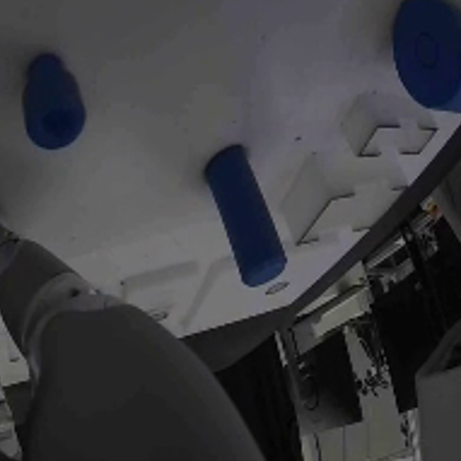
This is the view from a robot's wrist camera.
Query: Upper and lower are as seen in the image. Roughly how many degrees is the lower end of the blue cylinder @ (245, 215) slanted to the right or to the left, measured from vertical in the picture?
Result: right by 22 degrees
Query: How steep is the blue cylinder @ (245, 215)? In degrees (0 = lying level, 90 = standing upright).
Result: 88 degrees
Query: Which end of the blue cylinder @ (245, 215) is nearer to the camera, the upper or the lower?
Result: lower
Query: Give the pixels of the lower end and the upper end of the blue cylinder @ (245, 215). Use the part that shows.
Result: (270, 280) and (218, 153)
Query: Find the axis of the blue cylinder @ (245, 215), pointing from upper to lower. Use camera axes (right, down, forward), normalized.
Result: (0.40, 0.84, -0.37)
